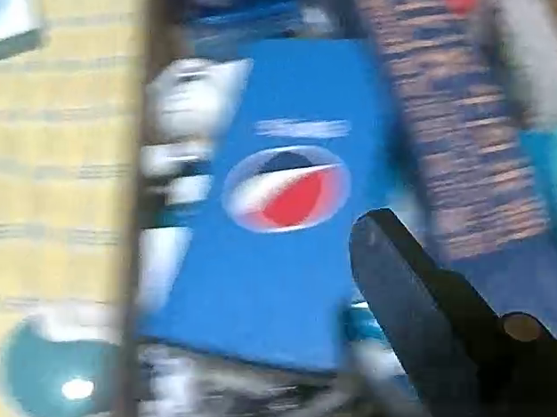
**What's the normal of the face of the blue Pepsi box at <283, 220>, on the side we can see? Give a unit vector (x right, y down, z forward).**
x=-0.13, y=-0.51, z=-0.85

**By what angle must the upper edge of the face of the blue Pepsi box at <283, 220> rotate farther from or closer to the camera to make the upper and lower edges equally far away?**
turn it 30° closer to the camera

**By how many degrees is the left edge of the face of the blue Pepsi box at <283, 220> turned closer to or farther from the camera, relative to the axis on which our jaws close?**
20° farther

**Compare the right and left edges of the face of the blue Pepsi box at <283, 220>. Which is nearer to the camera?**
right

